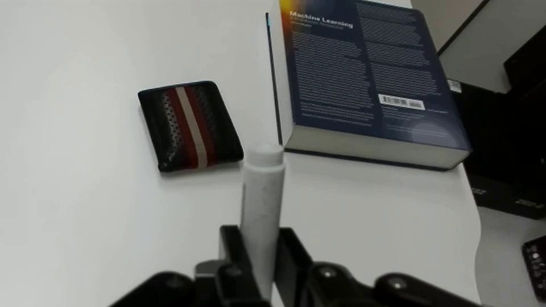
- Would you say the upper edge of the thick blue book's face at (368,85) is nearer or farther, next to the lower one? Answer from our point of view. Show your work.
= Normal (right, down, forward): [0.34, -0.57, -0.74]
Result: farther
